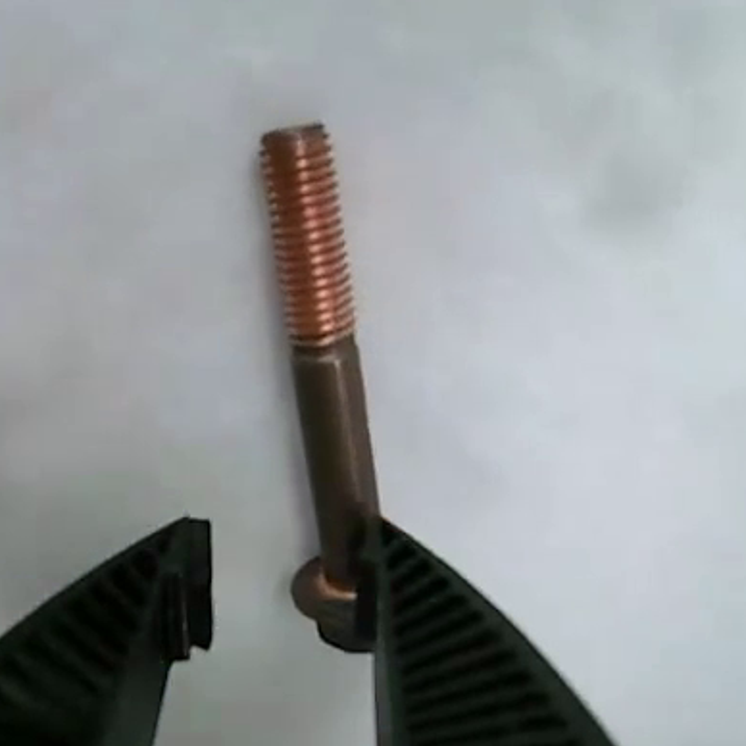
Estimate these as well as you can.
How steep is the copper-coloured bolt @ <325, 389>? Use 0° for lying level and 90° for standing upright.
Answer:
1 degree
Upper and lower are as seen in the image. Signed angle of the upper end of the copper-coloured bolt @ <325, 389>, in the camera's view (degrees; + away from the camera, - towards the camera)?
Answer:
-22
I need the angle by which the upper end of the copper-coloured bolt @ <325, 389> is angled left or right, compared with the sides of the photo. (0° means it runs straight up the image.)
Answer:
left by 5 degrees
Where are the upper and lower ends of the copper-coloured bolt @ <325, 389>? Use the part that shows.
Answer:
<303, 125> and <347, 648>
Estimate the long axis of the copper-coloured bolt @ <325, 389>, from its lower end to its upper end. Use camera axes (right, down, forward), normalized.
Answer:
(-0.06, -0.94, -0.32)
